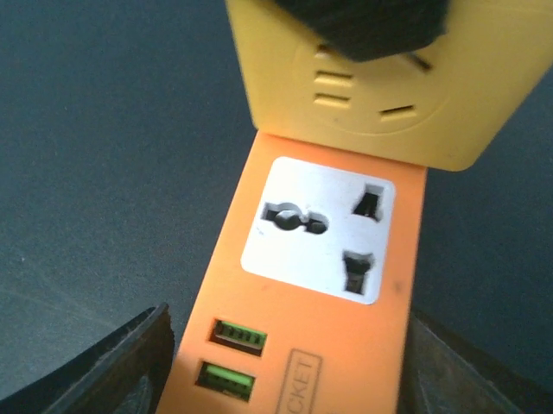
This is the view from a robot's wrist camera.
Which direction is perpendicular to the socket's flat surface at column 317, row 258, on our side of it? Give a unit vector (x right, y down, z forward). (-0.04, -0.36, -0.93)
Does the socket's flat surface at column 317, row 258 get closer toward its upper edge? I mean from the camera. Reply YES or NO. NO
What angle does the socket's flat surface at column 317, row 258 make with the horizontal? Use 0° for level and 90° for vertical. 3 deg.
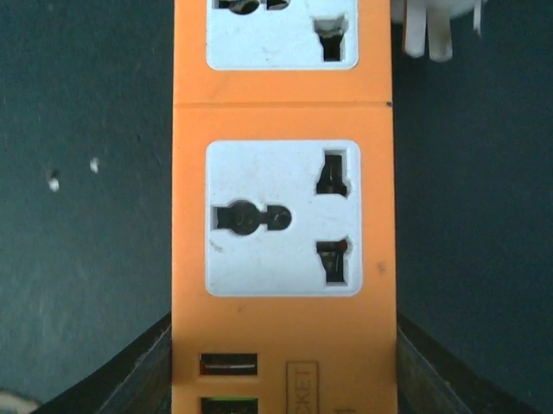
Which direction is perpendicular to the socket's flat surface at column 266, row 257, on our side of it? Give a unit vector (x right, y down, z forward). (0.01, -0.06, -1.00)
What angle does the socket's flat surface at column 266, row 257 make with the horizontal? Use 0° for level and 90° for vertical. 2 deg.
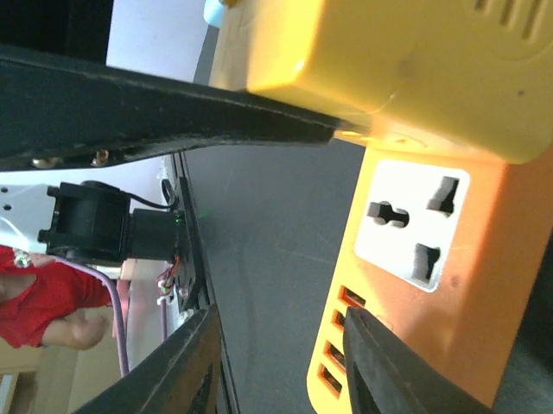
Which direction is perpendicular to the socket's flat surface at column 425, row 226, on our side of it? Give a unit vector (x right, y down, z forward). (-0.88, -0.14, -0.46)
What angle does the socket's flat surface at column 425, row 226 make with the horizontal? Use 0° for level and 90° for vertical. 0 deg.
